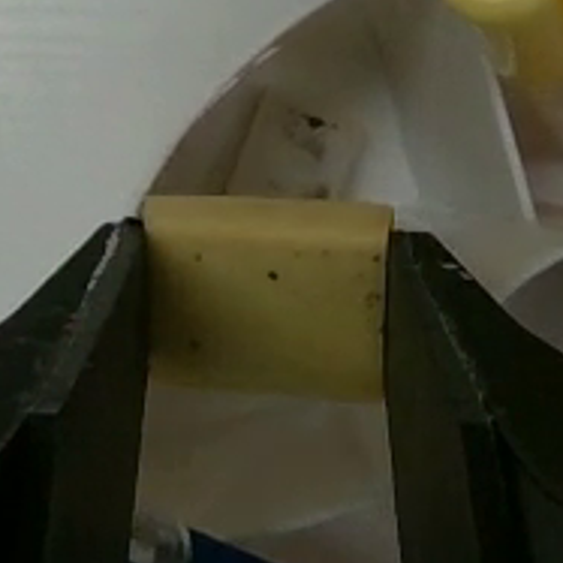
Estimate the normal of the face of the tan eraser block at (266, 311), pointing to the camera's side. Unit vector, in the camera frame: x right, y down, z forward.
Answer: [-0.13, 0.42, -0.90]
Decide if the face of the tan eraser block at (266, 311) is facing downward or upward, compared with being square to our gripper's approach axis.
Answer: Up
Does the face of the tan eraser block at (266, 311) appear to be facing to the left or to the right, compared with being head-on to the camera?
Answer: Left
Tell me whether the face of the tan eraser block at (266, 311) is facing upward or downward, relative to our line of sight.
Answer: Down
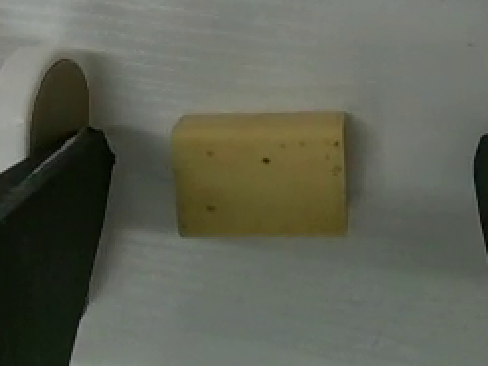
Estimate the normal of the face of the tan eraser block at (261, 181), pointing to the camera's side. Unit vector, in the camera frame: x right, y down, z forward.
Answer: [-0.14, 0.32, -0.94]
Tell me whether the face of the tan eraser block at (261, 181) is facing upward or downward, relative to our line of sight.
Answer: Down
